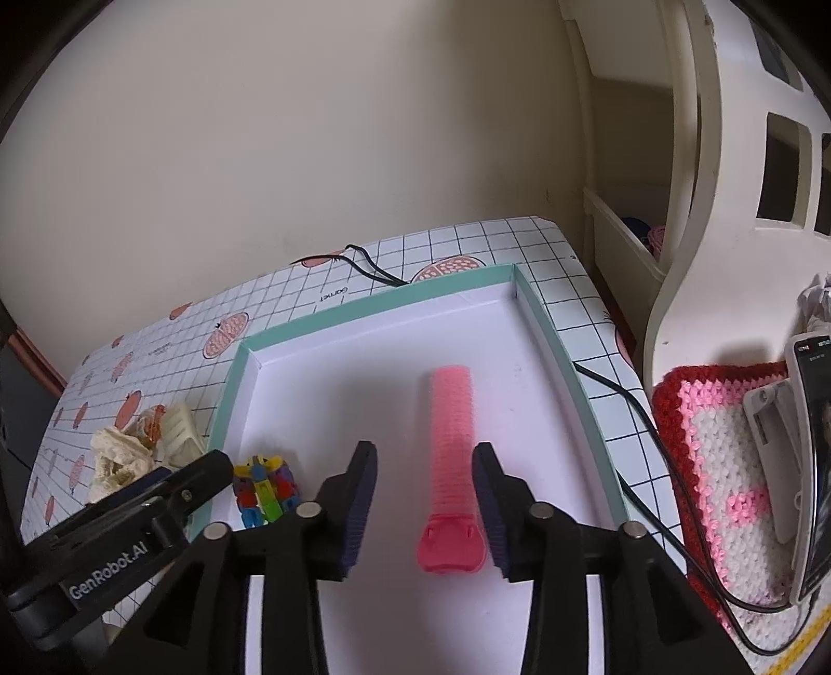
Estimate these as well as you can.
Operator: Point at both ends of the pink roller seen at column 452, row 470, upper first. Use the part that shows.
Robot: column 451, row 366 and column 451, row 573
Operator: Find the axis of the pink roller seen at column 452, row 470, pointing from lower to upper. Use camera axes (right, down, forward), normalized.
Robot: [0.06, -0.68, 0.73]
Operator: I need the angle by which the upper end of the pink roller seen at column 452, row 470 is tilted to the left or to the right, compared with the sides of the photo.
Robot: 0 deg.
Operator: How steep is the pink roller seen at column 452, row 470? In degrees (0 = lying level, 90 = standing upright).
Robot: 3 deg.
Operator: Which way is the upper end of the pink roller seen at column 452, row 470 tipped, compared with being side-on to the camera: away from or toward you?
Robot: Away from me.
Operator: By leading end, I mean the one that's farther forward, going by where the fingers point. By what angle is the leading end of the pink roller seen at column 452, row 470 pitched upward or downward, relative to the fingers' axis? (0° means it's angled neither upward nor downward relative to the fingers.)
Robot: Upward by 33 deg.
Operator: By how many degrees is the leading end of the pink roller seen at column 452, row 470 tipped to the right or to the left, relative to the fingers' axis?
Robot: To the right by 3 deg.
